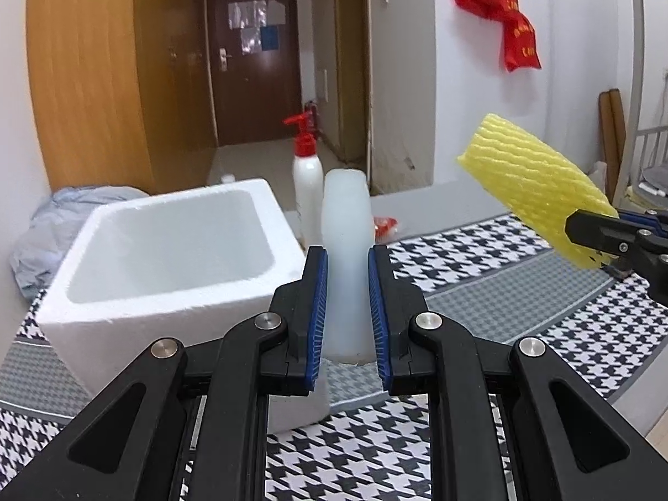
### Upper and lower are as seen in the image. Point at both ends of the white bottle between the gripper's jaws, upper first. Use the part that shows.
(x=346, y=169) and (x=348, y=365)

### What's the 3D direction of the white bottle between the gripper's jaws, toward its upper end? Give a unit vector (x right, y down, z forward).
x=0.01, y=-0.88, z=0.48

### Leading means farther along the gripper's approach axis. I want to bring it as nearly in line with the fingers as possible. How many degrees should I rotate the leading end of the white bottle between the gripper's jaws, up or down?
turn it down by 32 degrees

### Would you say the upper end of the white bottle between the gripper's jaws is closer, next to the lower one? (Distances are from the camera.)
no

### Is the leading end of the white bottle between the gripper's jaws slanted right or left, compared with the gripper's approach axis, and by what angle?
0 degrees

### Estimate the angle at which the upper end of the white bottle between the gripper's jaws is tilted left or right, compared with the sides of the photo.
left by 1 degree

